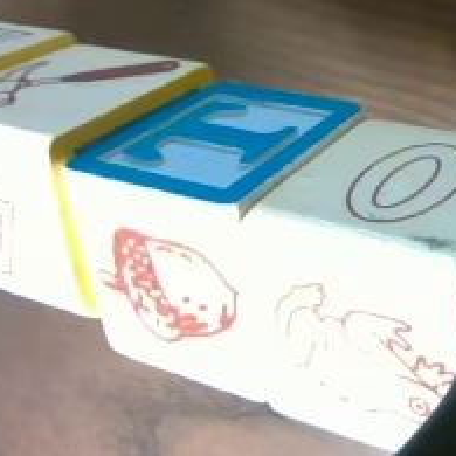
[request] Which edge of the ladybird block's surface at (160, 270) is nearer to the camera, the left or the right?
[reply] Right.
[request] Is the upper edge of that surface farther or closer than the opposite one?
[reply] Closer.
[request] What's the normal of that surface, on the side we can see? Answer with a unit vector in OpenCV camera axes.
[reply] x=-0.64, y=0.42, z=-0.64
